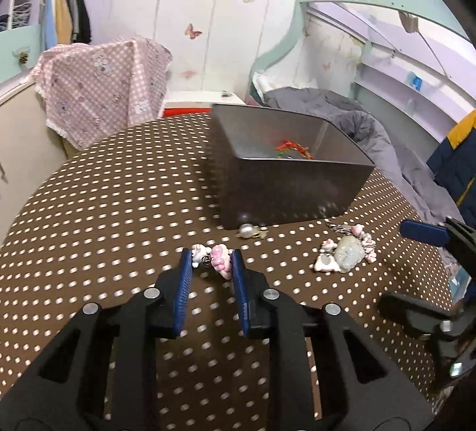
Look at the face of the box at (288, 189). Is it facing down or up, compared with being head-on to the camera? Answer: down
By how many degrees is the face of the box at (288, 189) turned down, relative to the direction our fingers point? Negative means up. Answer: 32
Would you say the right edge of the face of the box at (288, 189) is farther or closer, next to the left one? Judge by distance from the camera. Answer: farther
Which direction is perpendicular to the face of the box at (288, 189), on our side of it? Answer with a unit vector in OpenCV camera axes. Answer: (0.26, 0.76, -0.60)
